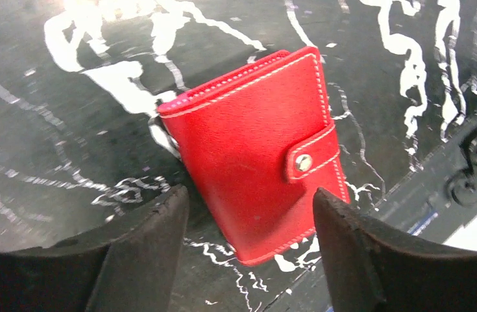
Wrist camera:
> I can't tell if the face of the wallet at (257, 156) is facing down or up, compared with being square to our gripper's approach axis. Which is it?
up
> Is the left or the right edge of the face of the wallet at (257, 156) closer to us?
the left edge
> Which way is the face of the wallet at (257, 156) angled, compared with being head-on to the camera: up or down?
down
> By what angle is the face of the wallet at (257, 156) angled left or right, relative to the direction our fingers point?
21 degrees right
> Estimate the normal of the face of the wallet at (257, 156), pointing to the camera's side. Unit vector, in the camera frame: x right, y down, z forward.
(0.29, 0.40, -0.87)
